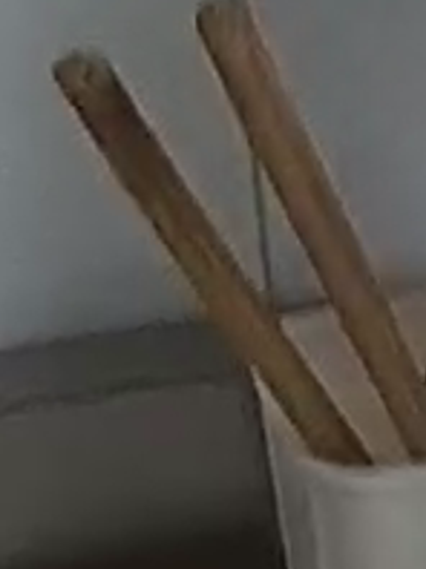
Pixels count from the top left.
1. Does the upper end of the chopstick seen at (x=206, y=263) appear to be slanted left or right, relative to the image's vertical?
Left
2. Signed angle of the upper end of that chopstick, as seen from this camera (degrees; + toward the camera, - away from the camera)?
41
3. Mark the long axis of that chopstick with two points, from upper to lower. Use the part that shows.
(x=67, y=53) and (x=353, y=470)
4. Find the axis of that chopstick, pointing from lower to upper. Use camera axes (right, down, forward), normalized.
[-0.44, -0.62, -0.65]
